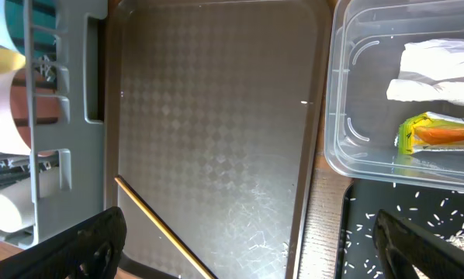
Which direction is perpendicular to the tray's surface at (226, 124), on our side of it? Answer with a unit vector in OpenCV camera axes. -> (-0.39, 0.10, -0.91)
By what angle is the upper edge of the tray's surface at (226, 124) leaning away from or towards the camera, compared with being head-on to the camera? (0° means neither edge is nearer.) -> 3 deg towards
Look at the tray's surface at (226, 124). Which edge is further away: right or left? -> left
